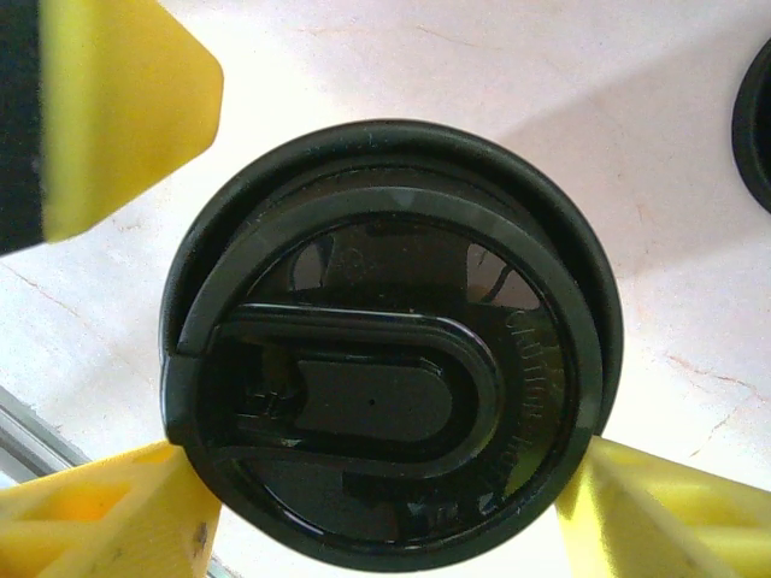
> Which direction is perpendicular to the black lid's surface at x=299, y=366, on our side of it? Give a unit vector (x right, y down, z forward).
x=-0.01, y=0.25, z=-0.97
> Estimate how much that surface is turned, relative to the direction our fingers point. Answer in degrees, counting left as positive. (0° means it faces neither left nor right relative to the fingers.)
1
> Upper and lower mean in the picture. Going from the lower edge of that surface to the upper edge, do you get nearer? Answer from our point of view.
Yes.
